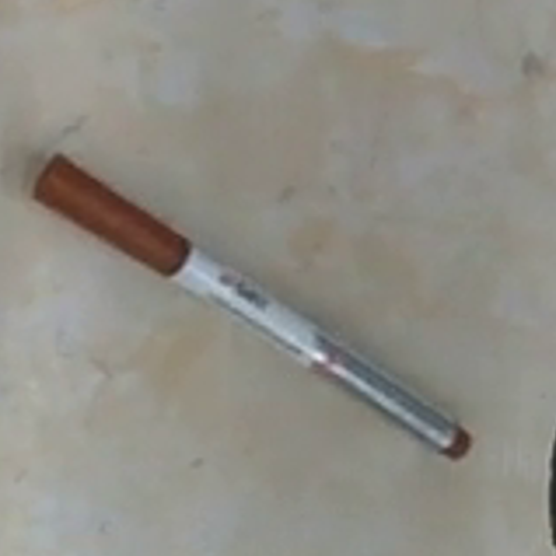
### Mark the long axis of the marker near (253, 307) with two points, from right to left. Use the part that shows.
(470, 447) and (41, 171)

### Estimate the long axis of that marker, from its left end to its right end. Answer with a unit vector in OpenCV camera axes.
x=0.71, y=0.47, z=0.52

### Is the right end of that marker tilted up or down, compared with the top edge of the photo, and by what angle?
33° down

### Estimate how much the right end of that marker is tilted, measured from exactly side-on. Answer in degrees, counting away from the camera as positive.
32

